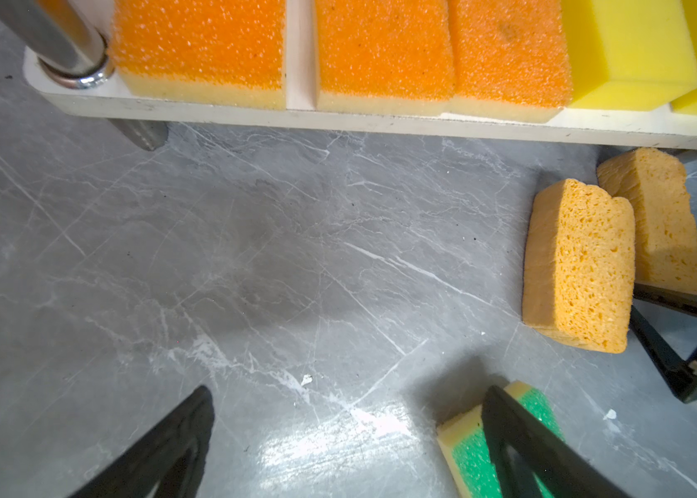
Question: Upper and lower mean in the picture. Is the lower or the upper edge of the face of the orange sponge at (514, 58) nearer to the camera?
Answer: Lower

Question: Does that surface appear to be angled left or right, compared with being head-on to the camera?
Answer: Right

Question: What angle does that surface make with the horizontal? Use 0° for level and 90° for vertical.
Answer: 1 degree

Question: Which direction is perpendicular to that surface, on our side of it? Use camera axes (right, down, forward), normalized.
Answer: [0.17, -0.11, -0.98]

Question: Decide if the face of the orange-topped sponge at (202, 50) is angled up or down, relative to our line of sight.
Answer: Up

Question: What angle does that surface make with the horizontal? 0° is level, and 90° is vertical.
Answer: 4 degrees

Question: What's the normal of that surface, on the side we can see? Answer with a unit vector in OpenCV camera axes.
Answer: [0.21, -0.07, -0.97]

